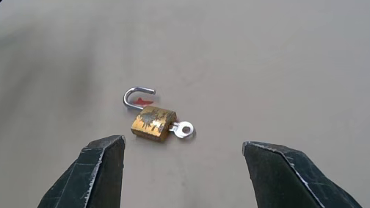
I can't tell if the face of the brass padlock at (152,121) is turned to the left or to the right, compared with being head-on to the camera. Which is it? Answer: Left
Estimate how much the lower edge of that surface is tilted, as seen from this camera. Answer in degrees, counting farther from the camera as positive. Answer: -44
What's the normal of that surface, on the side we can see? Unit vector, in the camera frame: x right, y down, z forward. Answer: (-0.17, -0.72, -0.68)
